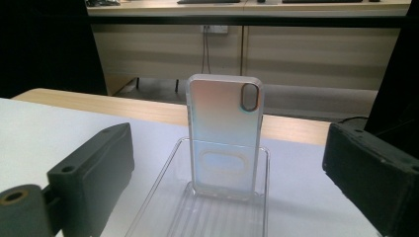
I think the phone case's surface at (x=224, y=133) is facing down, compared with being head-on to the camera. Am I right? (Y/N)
Y
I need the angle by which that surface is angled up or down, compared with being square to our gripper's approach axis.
Down by 13 deg
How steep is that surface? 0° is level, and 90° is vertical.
86 deg
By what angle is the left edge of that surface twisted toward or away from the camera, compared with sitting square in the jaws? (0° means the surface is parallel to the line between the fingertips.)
Away from the camera by 12 deg
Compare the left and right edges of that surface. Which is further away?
The left edge
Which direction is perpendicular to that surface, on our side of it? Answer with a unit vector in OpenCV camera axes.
[-0.21, 0.50, -0.84]
